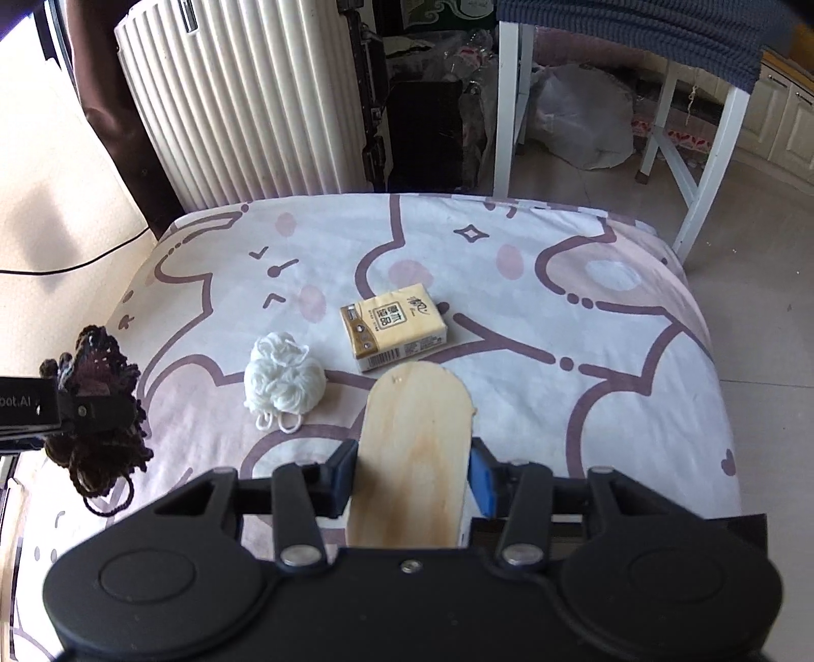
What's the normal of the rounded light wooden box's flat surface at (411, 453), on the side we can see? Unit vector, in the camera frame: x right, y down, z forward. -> (-0.12, -0.50, -0.86)
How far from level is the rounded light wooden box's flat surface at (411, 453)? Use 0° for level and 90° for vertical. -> 8 deg
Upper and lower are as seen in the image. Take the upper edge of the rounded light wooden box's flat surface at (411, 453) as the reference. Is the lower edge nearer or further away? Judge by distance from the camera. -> Nearer
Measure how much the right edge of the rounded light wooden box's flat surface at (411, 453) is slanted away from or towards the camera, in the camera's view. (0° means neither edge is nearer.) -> 6 deg towards the camera
